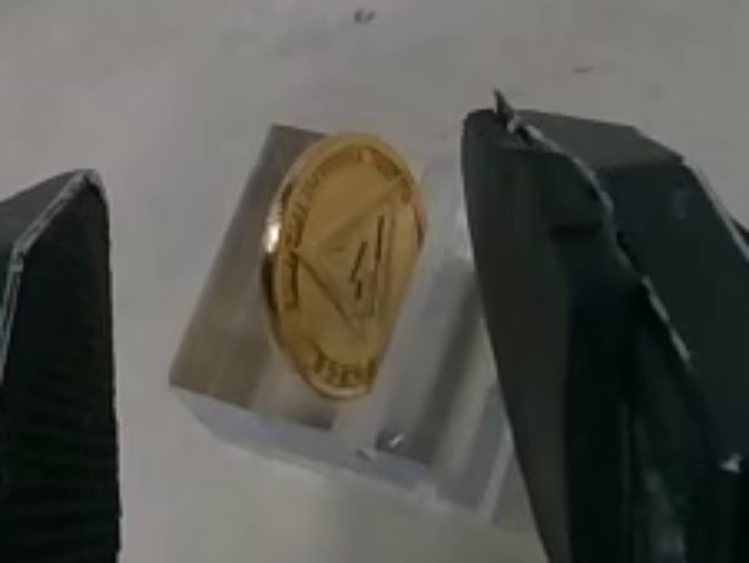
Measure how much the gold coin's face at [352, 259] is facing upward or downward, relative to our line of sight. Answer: Up by 3°
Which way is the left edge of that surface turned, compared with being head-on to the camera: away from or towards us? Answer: Towards
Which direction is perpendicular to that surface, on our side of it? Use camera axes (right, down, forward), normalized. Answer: [0.45, -0.03, -0.89]
